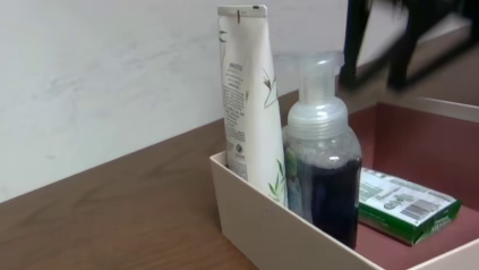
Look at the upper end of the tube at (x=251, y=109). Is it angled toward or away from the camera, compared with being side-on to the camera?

toward

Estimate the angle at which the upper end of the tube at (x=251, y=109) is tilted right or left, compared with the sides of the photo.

7° left

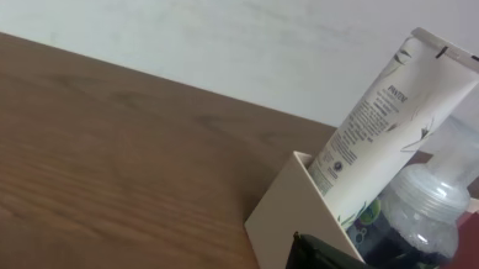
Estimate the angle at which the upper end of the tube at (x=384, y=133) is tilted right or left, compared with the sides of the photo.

38° right

